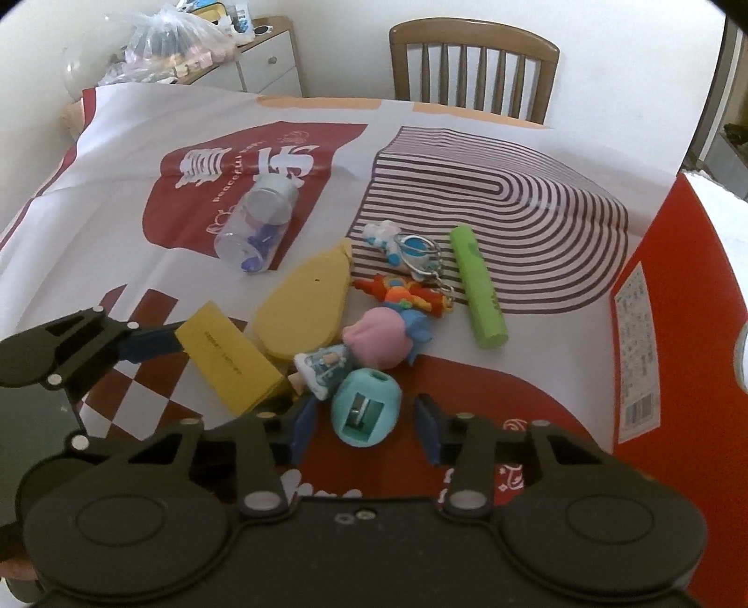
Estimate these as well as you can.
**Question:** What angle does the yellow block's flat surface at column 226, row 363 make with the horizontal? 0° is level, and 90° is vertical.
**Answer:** 1 degree

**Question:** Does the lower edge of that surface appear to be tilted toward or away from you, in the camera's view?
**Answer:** Toward

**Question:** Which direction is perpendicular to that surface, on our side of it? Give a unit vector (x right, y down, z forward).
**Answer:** (-0.05, -0.55, -0.83)

